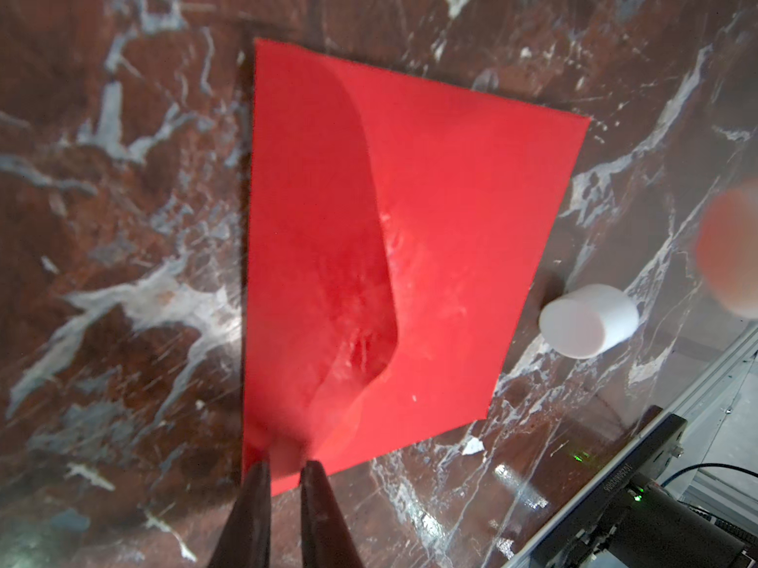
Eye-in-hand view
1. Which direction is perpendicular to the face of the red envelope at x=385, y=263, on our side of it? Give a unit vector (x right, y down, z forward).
(0.63, 0.31, -0.71)
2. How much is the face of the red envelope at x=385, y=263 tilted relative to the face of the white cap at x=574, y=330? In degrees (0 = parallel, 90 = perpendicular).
88 degrees
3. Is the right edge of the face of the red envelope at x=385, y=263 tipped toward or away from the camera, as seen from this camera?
away
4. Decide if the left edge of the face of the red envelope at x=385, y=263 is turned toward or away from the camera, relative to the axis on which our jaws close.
toward
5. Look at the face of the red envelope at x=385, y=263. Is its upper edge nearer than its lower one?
yes
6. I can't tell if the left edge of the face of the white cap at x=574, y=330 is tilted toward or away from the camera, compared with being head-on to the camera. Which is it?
away
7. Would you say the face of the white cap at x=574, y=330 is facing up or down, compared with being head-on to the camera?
down
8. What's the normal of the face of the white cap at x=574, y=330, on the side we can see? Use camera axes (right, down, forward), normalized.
(-0.75, 0.21, -0.62)
